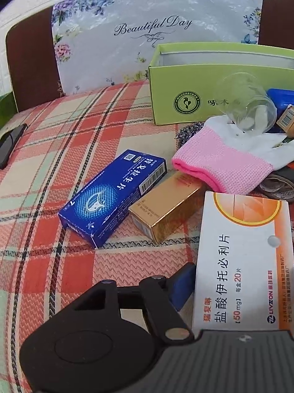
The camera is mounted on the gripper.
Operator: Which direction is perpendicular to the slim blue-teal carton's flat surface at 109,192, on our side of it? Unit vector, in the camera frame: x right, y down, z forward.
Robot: [-0.19, -0.72, -0.67]
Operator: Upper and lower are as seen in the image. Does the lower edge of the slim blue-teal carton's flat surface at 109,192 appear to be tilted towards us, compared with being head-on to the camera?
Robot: Yes
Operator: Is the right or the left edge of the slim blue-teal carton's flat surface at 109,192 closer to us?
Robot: The right edge
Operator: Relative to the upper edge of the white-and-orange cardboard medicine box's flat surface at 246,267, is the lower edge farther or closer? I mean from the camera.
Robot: Closer
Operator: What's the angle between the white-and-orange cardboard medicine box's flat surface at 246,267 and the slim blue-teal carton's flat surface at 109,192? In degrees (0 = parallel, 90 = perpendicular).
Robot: 11°
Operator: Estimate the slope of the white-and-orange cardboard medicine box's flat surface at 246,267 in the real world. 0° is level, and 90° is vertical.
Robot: 8°
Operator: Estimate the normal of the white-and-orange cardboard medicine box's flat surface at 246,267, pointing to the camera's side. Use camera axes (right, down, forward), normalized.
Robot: [-0.20, -0.58, -0.79]
